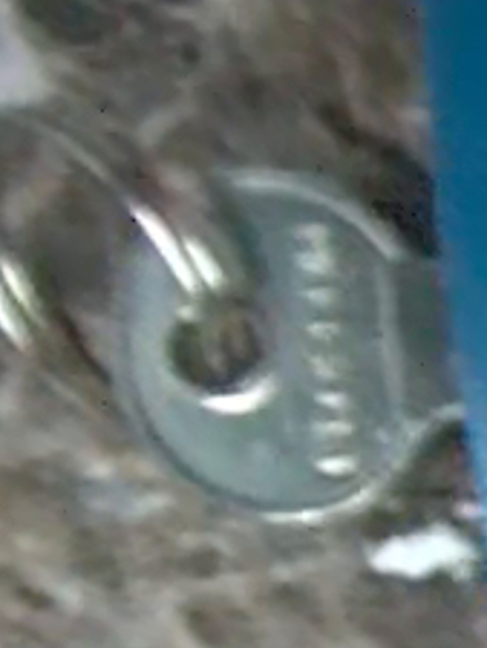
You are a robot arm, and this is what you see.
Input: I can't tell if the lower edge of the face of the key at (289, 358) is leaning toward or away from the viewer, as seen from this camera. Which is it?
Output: Toward
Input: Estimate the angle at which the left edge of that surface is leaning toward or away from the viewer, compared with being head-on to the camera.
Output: 30 degrees away
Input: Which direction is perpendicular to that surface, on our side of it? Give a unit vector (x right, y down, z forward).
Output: x=-0.51, y=-0.18, z=-0.84
